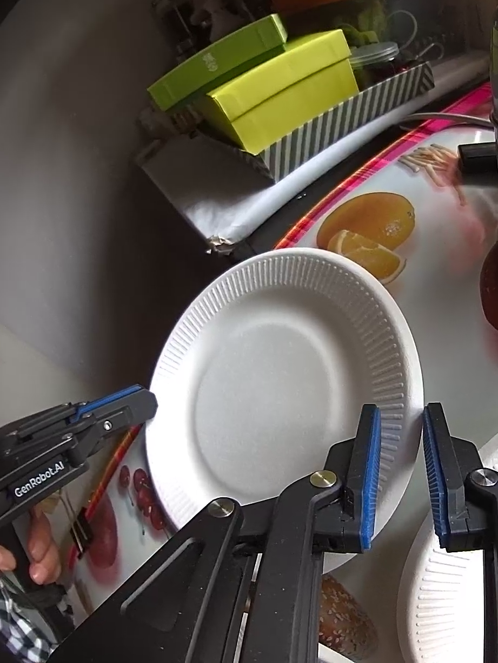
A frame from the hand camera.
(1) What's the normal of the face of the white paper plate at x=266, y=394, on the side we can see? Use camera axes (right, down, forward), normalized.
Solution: [-0.61, -0.36, -0.70]
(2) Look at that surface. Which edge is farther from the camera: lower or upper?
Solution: upper
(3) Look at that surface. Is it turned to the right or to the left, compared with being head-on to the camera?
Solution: left
